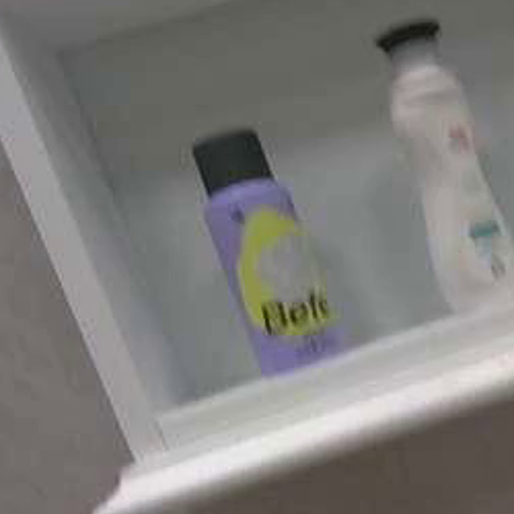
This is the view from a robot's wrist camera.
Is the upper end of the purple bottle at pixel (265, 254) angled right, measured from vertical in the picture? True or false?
false
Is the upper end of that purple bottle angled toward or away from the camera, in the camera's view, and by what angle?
away from the camera by 1°
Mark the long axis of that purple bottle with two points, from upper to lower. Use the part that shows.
(224, 133) and (304, 365)
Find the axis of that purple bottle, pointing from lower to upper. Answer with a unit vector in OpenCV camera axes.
(-0.30, -0.95, 0.01)
